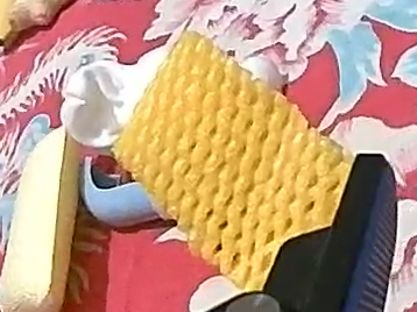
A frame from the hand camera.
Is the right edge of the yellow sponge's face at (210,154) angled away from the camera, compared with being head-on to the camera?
No.

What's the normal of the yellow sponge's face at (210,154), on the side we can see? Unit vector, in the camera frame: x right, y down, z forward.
[-0.37, -0.02, -0.93]

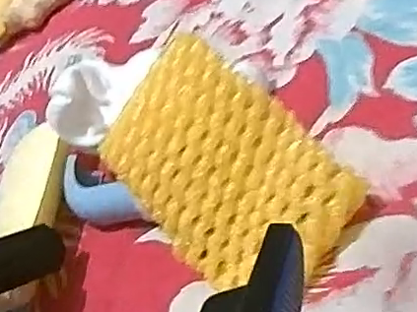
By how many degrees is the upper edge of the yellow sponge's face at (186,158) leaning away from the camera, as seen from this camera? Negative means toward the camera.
2

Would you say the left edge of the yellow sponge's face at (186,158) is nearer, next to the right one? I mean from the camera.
No.

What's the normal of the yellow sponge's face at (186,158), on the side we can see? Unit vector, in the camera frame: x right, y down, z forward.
[-0.33, -0.04, -0.94]

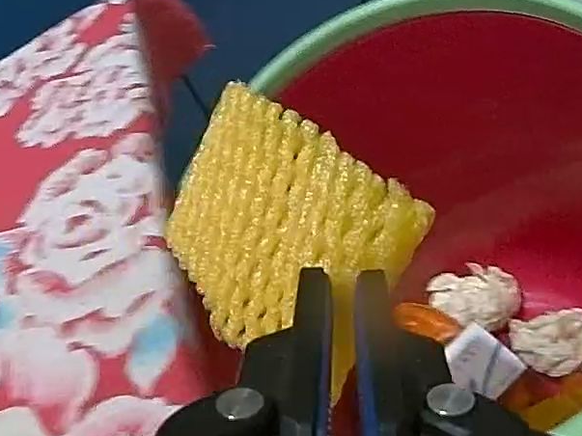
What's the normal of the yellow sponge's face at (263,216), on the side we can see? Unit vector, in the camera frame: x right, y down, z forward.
[-0.66, -0.26, -0.70]

